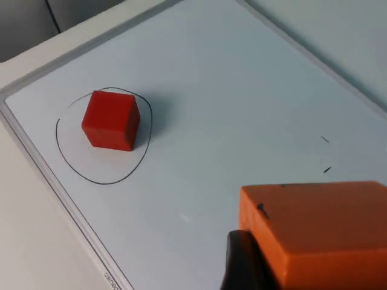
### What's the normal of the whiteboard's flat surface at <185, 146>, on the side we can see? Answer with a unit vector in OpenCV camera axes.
x=-0.02, y=-0.49, z=-0.87

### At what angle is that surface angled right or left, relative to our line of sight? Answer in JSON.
{"direction": "left", "degrees": 2}

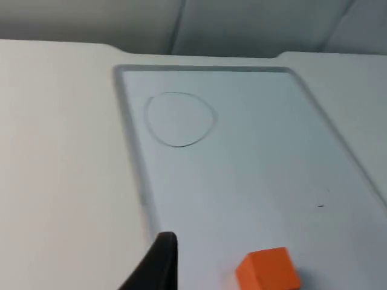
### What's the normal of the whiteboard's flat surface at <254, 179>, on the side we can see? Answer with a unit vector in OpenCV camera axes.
x=0.23, y=-0.67, z=-0.70

